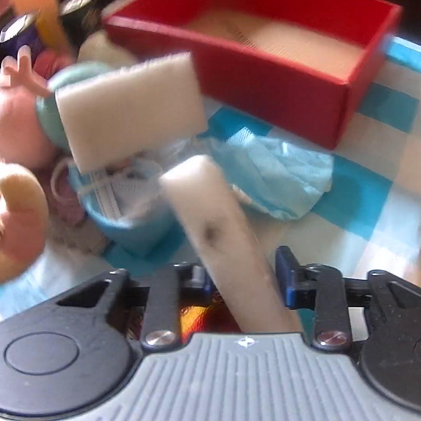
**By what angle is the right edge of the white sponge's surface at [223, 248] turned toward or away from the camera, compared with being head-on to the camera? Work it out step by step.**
Normal (right, down, forward): [-0.09, 0.03, -1.00]
Result: toward by 3°

